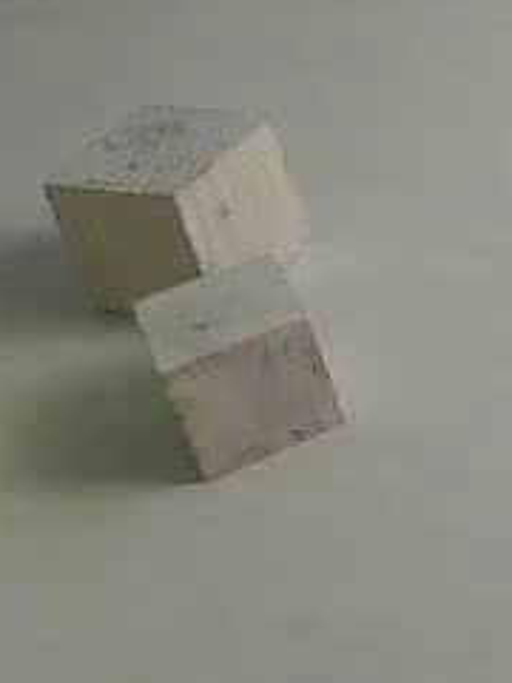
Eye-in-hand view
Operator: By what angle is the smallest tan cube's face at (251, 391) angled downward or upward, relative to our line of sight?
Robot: 33 degrees down
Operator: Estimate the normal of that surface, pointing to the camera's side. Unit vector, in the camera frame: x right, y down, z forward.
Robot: x=0.23, y=0.50, z=-0.84
